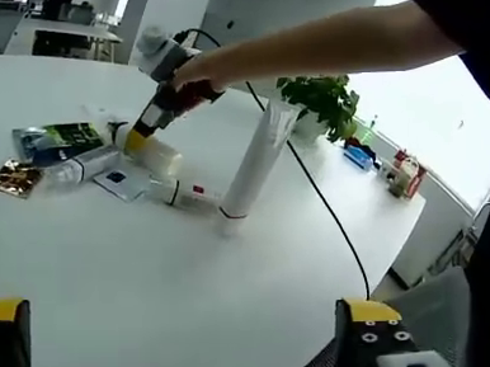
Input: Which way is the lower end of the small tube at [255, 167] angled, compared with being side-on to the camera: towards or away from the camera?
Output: Away.
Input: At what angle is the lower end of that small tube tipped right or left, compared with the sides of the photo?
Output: 25° left.
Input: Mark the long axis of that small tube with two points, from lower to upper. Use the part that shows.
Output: [223, 232] and [284, 100]
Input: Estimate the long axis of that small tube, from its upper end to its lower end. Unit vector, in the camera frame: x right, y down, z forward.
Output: x=-0.39, y=0.83, z=0.40
